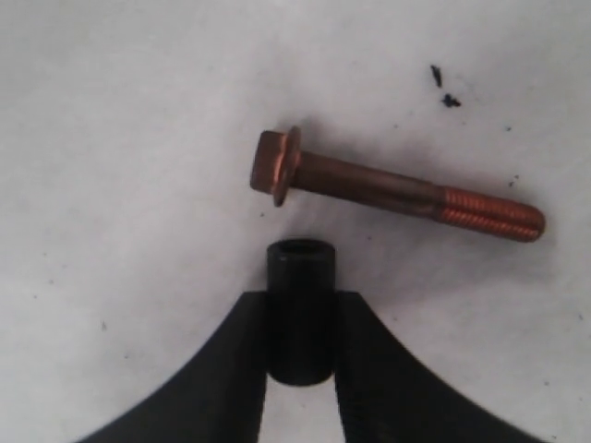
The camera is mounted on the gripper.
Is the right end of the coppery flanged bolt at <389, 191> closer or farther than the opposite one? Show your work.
Ends: right <545, 228>; left <254, 158>
Axis, left to right (right, down, forward): x=0.97, y=0.23, z=0.10
Result: Farther
